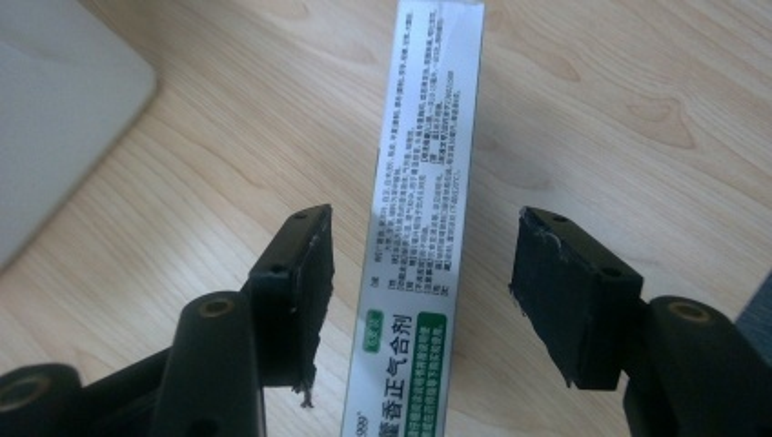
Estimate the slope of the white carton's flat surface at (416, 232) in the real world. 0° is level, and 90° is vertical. 0°
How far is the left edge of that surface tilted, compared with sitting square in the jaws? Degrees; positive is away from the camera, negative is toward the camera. 5
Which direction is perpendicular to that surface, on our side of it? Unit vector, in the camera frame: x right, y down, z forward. (-0.07, -0.15, -0.99)
